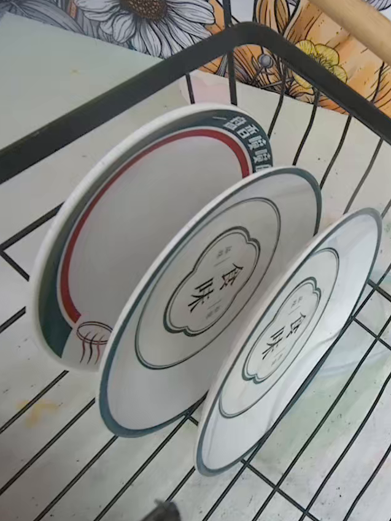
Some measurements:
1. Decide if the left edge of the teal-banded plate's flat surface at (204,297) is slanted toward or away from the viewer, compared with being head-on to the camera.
toward
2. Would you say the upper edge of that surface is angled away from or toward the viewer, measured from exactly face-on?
toward
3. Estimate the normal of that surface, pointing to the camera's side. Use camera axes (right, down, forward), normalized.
x=0.70, y=0.52, z=-0.49
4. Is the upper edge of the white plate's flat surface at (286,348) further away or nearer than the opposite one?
nearer
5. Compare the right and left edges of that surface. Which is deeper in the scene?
right
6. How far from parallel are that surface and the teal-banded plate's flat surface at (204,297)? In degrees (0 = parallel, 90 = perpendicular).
8 deg
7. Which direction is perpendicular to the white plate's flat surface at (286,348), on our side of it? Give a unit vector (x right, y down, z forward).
x=0.66, y=0.45, z=-0.61
